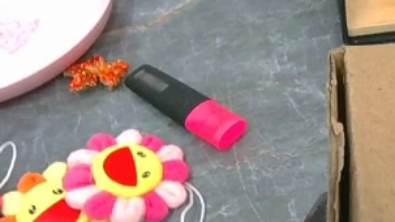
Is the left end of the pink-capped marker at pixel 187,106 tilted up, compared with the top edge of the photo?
yes
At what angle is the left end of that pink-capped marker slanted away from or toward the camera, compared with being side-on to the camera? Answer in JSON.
{"direction": "away", "degrees": 45}
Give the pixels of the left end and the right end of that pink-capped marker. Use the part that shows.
130,71 and 239,139
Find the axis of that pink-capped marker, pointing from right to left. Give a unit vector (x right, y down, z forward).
x=-0.62, y=-0.40, z=0.68
